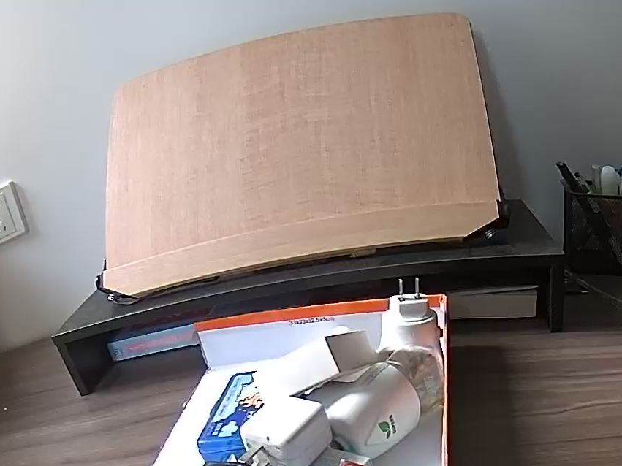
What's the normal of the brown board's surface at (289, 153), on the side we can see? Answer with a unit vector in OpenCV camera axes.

x=-0.22, y=-0.28, z=-0.93

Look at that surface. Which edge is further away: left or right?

left

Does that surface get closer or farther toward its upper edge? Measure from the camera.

farther

